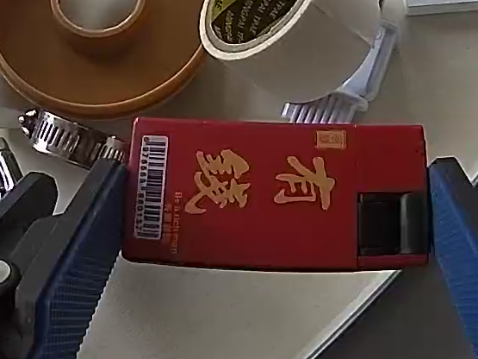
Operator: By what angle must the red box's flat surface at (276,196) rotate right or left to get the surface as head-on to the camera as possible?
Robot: turn it 1 degree right
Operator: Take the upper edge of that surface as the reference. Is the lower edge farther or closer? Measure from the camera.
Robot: closer
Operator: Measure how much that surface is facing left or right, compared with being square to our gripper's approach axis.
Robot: 1 degree left
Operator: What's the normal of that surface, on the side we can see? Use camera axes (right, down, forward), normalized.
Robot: x=-0.07, y=-0.23, z=-0.97
